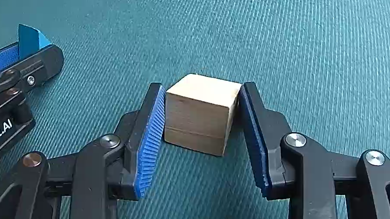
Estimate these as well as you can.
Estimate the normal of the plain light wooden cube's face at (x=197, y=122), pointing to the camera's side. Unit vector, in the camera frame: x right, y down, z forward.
(-0.34, 0.50, -0.79)
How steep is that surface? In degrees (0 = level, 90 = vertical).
52 deg
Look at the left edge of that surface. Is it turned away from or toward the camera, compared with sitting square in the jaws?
away from the camera
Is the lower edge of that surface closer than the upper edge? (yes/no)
no
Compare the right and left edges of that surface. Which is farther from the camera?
the left edge
